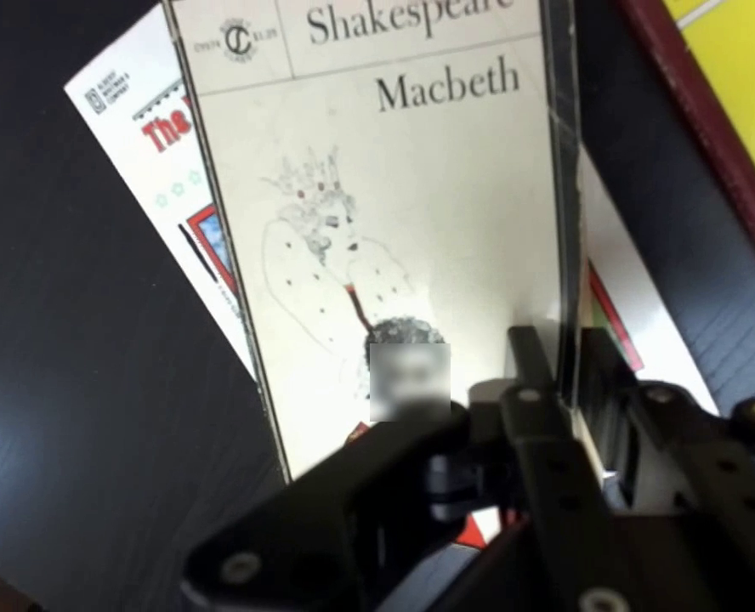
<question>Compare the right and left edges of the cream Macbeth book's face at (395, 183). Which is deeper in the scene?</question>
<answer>Left.</answer>
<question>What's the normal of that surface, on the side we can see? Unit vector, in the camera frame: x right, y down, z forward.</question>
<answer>(-0.29, 0.30, -0.91)</answer>
